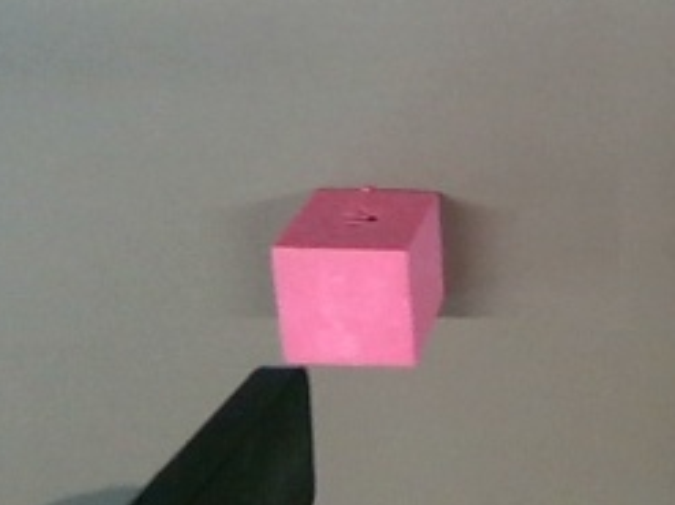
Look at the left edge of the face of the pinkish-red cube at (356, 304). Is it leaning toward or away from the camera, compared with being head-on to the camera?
away
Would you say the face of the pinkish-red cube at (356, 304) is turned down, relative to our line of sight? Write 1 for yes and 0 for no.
1
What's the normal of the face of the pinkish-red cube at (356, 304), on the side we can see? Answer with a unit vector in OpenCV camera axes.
[-0.30, 0.48, -0.83]
